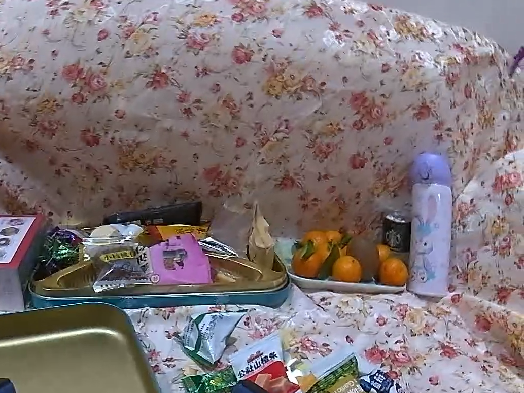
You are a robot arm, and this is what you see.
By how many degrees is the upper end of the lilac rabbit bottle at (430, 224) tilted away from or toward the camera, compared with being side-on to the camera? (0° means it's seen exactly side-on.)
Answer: 3 degrees away from the camera
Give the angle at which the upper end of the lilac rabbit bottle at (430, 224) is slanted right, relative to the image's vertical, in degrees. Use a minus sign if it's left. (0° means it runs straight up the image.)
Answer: 0
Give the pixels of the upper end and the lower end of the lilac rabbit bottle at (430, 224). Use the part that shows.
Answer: (426, 152) and (427, 296)
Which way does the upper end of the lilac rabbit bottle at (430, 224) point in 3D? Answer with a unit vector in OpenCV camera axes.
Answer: x=0.00, y=-0.99, z=0.11
